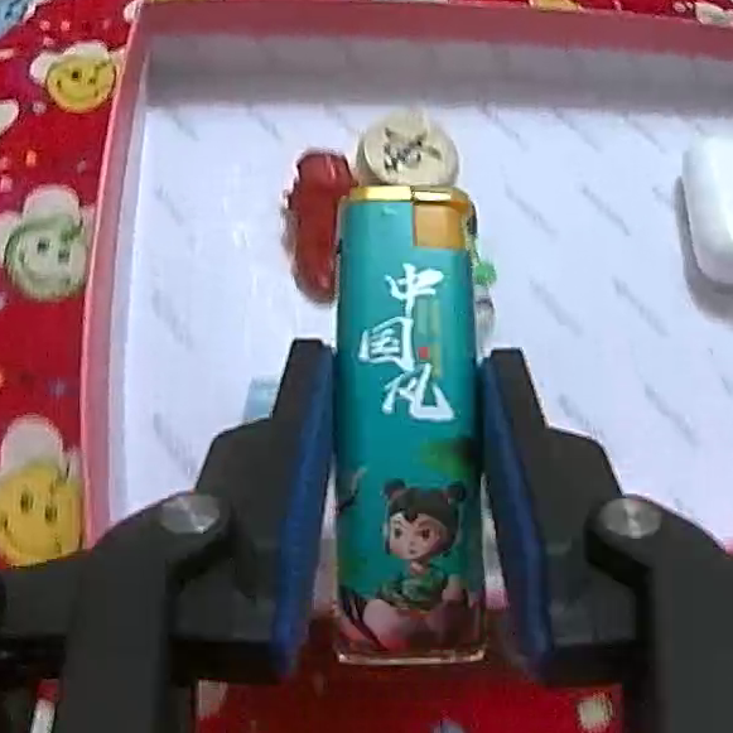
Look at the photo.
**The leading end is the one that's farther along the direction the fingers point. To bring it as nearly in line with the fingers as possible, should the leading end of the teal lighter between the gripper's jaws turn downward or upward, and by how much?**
Turn it 44° downward.

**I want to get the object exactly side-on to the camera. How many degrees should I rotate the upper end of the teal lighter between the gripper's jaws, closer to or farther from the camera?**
Turn it 13° closer to the camera.

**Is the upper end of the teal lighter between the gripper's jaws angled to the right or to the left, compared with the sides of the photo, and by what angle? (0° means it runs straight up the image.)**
3° to the left.

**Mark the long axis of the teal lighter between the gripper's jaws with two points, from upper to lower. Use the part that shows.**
(393, 186) and (415, 663)

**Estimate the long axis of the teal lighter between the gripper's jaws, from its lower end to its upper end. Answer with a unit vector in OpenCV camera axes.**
[-0.03, -0.96, 0.28]

